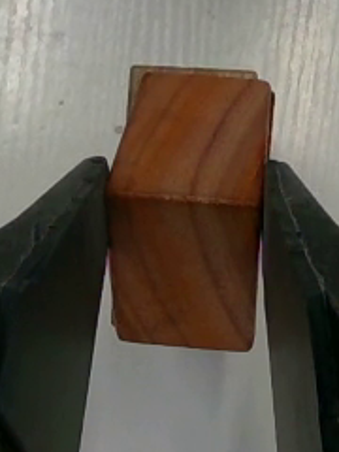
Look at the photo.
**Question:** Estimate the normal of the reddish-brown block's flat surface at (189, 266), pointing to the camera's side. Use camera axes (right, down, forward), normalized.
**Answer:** x=-0.12, y=0.67, z=-0.73

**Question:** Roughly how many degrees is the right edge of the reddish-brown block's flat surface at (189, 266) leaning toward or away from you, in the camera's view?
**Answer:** 8 degrees toward

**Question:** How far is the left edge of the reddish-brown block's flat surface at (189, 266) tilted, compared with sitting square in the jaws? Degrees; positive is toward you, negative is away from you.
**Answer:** -4

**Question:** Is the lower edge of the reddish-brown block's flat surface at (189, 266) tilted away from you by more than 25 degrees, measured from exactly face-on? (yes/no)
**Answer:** yes

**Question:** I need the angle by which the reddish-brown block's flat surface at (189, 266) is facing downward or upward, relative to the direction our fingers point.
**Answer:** 19 degrees up

